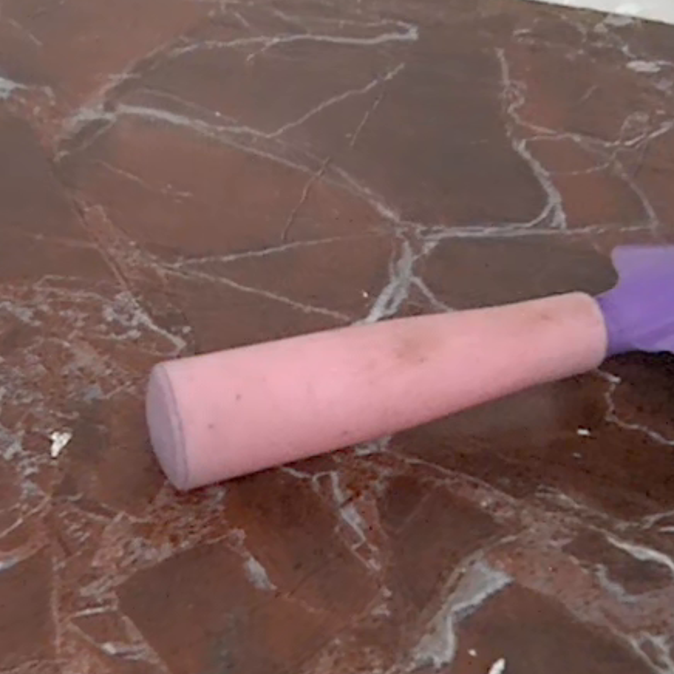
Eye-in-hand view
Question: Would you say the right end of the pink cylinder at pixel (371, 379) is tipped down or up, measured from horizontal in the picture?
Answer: Up.

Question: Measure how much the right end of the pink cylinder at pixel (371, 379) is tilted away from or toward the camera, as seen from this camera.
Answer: Away by 22 degrees.

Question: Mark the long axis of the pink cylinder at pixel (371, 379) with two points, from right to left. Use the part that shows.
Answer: (603, 323) and (150, 433)

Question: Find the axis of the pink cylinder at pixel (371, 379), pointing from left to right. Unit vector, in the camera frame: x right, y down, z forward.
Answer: (0.92, -0.20, 0.34)

